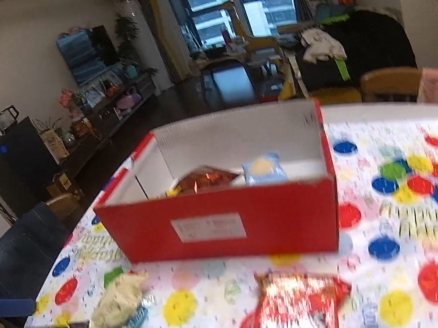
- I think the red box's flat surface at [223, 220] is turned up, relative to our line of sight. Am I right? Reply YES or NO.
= NO
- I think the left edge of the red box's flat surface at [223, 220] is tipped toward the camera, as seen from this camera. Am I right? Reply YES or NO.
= NO
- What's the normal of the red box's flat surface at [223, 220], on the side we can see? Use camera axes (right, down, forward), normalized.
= [-0.18, 0.58, -0.80]
